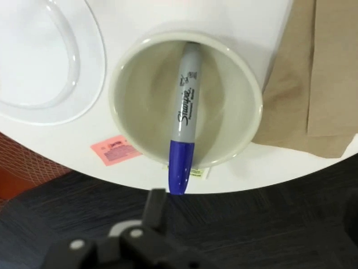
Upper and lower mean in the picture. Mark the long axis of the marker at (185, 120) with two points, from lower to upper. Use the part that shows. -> (176, 194) and (194, 42)
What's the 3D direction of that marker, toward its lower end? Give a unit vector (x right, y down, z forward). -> x=-0.12, y=0.99, z=0.11
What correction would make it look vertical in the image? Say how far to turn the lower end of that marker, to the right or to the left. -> Turn it to the right by 7 deg
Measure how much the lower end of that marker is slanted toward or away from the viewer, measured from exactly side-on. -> Away from the viewer by 4 deg
